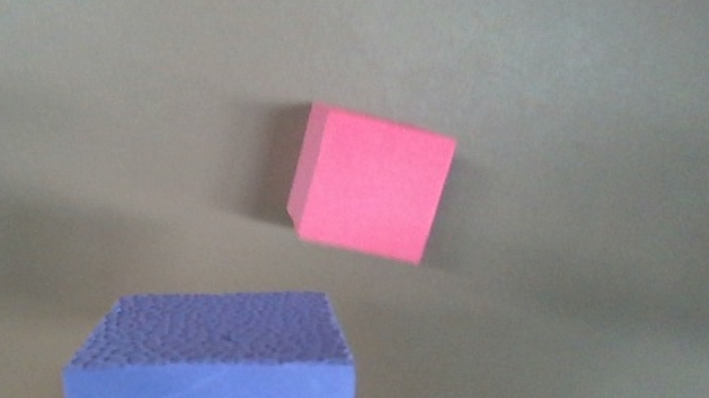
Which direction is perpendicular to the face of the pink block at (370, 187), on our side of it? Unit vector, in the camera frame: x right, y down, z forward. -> (0.19, 0.20, -0.96)
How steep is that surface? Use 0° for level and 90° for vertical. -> 1 deg.
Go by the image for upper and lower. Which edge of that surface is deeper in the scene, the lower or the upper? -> Lower.
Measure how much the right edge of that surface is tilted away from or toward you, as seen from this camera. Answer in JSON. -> {"direction": "away", "degrees": 13}
